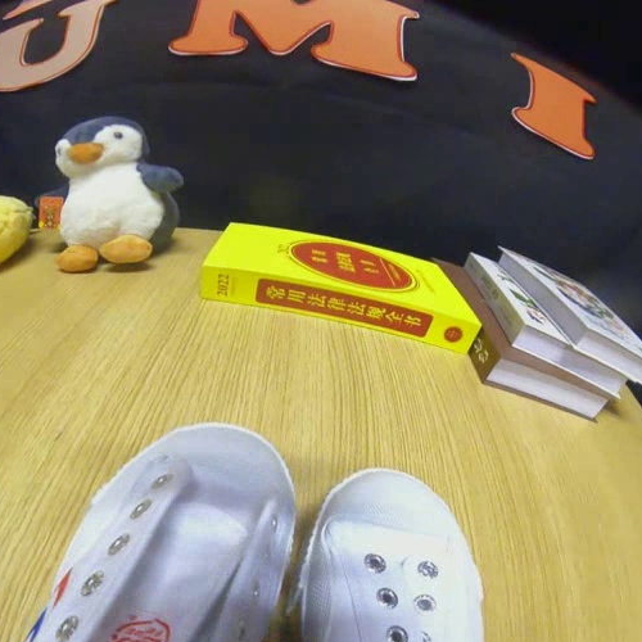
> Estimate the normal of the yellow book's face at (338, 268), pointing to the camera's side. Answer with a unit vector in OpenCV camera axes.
[0.23, -0.84, -0.49]
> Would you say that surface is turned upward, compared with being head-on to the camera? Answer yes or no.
Yes
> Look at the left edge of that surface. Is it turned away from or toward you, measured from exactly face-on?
Toward
